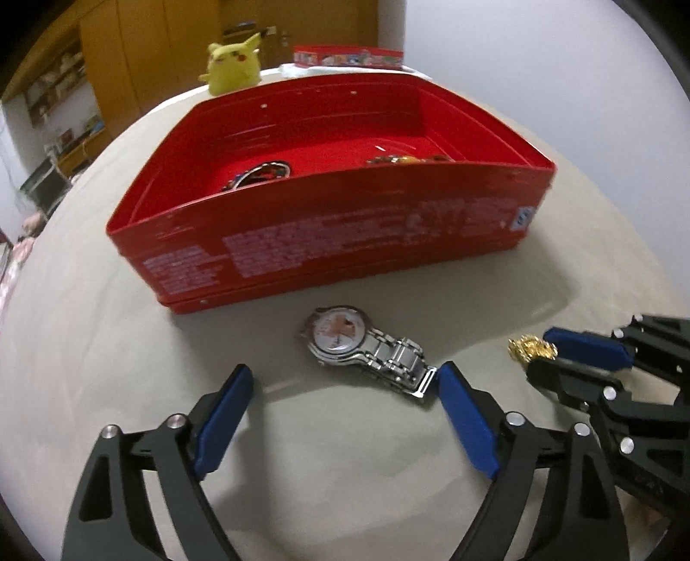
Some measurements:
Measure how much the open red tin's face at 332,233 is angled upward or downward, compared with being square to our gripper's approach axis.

Downward by 40°

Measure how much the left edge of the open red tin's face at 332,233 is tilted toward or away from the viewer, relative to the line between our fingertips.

Toward the viewer by 13°

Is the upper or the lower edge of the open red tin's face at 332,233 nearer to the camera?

The upper edge

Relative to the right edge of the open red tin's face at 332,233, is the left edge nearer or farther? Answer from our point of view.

Nearer

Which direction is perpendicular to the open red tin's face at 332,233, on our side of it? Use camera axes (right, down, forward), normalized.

x=0.23, y=0.77, z=-0.59

